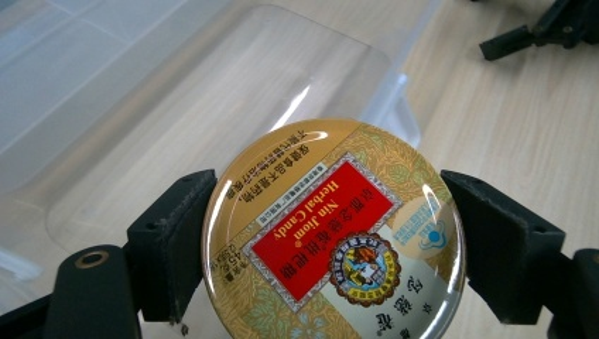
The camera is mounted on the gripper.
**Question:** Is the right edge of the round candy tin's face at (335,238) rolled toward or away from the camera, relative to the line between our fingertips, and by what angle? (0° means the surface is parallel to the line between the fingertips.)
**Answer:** 1° away

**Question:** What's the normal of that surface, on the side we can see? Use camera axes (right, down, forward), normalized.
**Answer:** [0.01, -0.31, -0.95]

